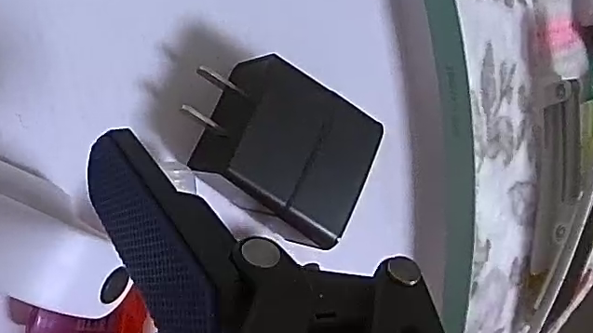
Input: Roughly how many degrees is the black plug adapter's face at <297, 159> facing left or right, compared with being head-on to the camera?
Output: 33 deg right
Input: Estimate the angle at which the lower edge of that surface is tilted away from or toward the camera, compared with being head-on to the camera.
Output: 4 deg away
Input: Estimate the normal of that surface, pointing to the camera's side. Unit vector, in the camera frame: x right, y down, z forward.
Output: (0.54, 0.07, -0.84)
